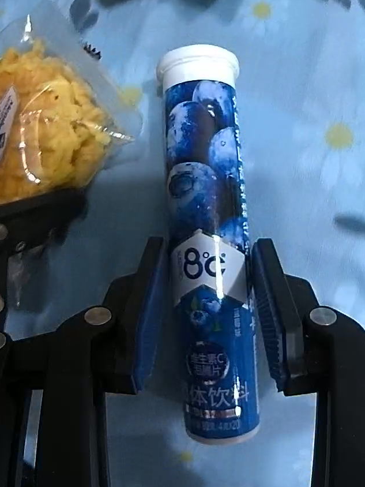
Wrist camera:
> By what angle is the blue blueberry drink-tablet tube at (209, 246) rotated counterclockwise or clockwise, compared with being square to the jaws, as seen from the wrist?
Counterclockwise by 5°
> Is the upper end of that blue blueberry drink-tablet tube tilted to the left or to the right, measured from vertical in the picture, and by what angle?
To the left by 4°
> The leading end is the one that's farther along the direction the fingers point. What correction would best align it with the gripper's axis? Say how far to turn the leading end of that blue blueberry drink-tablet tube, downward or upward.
Turn it downward by 60°
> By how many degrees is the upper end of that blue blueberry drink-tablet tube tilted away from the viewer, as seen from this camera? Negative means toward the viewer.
1
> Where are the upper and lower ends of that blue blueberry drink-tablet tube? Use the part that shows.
(195, 45) and (225, 444)
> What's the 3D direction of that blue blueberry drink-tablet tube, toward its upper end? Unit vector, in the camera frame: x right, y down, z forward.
[-0.06, -1.00, 0.02]
